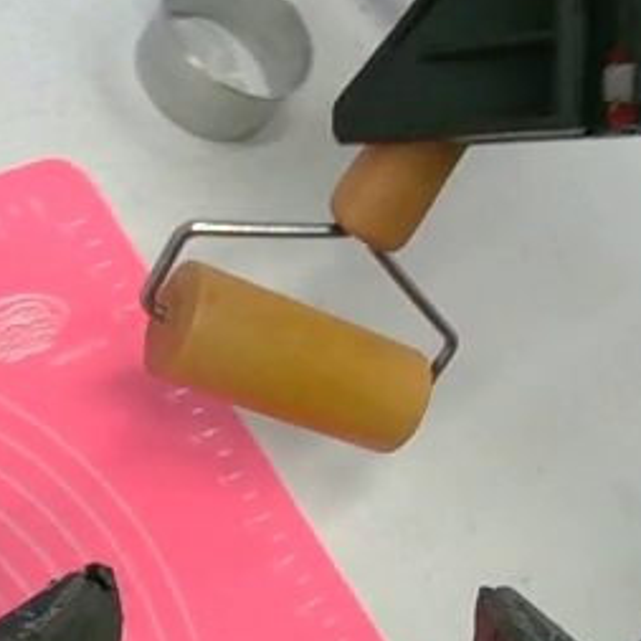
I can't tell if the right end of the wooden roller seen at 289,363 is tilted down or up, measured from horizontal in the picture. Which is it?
down
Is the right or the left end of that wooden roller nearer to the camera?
left
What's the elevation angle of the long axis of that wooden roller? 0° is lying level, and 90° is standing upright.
1°
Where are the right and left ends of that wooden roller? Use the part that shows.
422,415 and 154,309
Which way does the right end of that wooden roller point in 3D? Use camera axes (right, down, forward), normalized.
[0.85, 0.36, 0.39]
